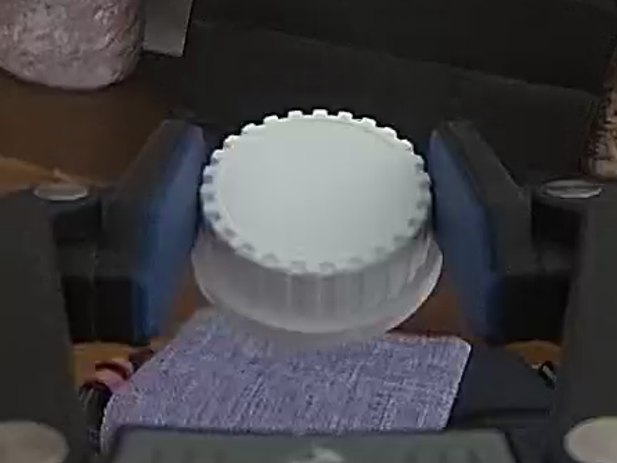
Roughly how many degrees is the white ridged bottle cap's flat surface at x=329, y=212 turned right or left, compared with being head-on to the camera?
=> 2 degrees right
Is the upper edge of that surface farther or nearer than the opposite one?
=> farther
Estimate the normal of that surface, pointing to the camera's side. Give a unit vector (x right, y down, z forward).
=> [0.01, -0.61, -0.79]
